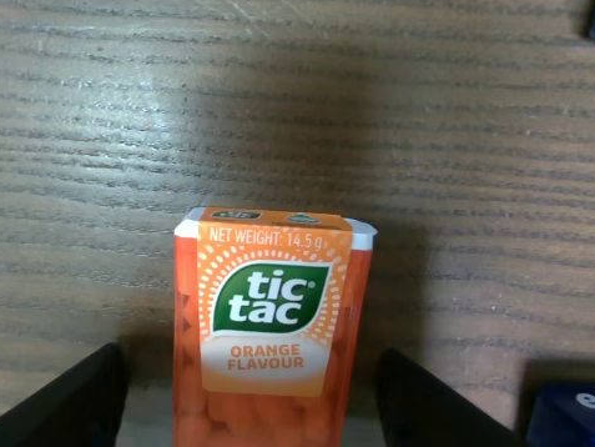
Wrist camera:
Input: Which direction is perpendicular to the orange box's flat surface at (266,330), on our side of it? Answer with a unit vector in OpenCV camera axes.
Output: x=0.13, y=0.19, z=-0.97
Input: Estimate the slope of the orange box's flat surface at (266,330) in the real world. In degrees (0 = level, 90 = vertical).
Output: 1 deg.
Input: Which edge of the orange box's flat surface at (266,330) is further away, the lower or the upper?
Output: Lower.
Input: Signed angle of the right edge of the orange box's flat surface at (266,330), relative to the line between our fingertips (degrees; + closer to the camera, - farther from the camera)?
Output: -4
